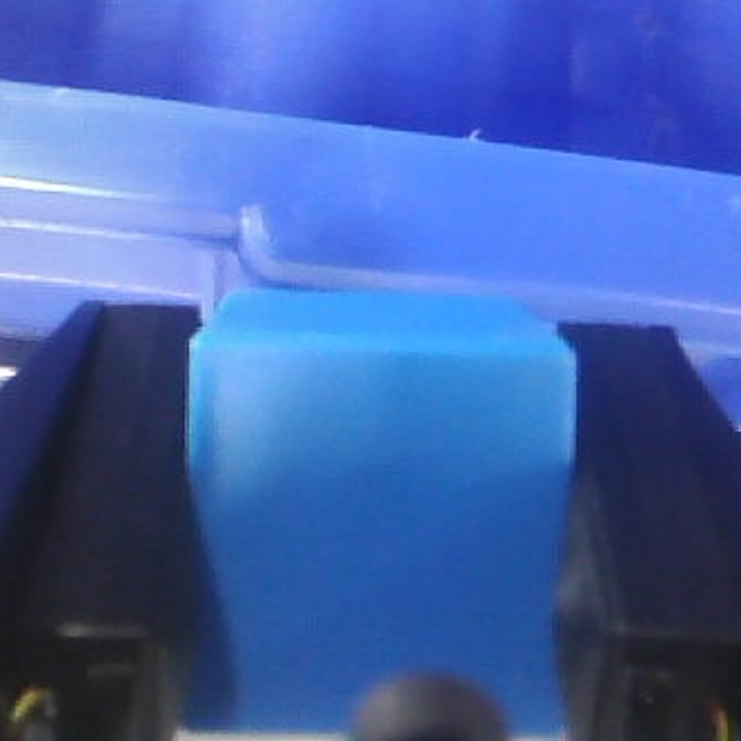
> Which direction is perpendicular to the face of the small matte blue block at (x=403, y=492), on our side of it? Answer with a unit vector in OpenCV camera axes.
x=0.08, y=0.26, z=-0.96
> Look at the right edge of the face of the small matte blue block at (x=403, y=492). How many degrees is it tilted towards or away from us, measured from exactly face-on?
6 degrees away from us.
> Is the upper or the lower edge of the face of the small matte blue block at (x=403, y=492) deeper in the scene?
The lower edge.
